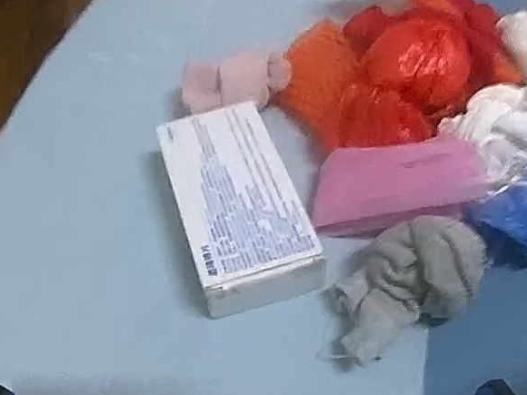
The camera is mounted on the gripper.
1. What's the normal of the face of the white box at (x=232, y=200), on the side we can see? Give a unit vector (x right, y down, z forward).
[0.00, -0.60, -0.80]
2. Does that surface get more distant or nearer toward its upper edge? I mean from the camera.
More distant.
